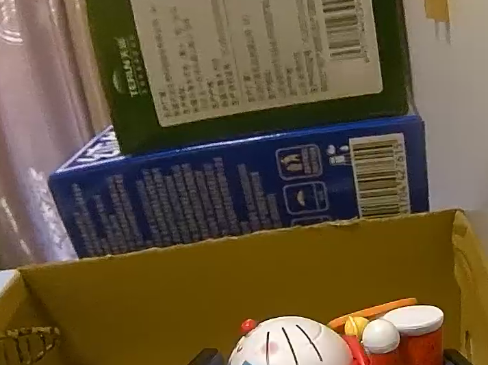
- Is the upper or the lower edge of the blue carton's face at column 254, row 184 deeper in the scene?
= The lower edge
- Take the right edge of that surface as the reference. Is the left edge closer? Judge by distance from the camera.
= No
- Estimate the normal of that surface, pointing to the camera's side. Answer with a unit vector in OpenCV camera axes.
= [-0.18, 0.39, -0.90]
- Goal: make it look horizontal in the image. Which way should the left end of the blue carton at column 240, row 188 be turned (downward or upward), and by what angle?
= Turn it 8° upward
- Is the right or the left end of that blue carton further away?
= The left end
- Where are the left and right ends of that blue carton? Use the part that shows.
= column 54, row 218 and column 428, row 163
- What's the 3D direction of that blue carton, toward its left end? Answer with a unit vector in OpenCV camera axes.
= [-0.96, 0.14, 0.26]
